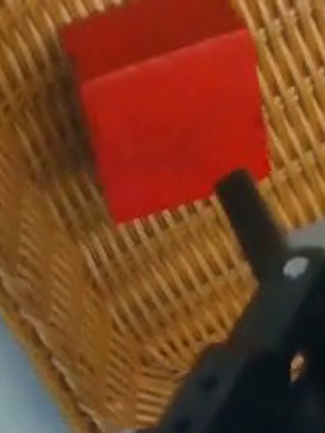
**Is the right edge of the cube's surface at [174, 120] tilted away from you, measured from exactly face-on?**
yes

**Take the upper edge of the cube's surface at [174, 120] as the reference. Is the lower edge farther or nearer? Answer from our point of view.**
farther

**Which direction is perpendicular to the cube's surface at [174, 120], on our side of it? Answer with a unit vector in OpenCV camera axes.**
(0.20, 0.43, -0.88)

